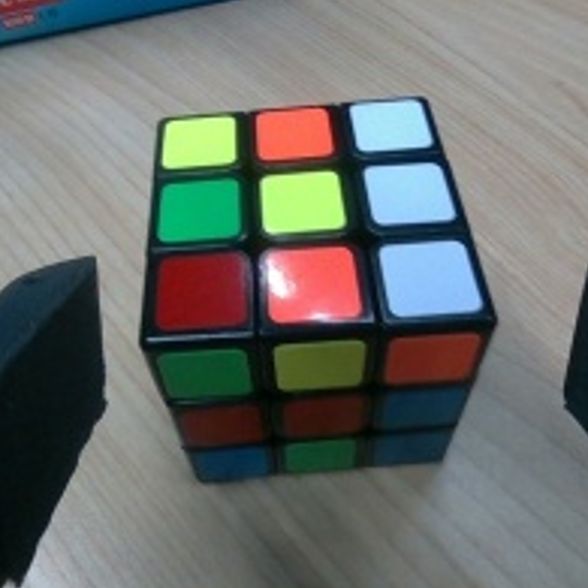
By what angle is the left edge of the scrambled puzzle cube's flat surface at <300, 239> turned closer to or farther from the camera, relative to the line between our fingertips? 3° farther
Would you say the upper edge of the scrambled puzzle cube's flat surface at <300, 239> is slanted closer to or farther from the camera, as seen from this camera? Farther
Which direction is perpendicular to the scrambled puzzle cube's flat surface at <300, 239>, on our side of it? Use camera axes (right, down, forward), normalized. [-0.02, -0.57, -0.82]
